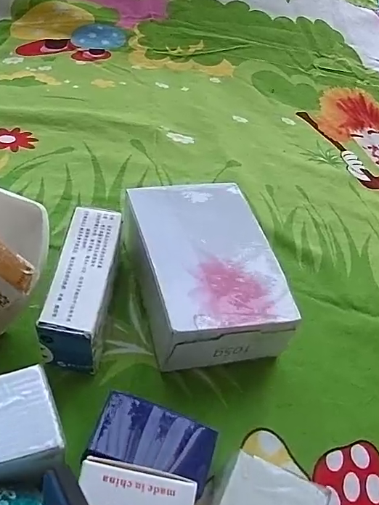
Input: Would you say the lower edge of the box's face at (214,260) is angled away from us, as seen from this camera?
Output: no
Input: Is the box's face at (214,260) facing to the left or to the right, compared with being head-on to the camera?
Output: to the right
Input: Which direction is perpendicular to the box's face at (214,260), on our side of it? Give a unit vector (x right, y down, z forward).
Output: (0.21, -0.66, -0.72)
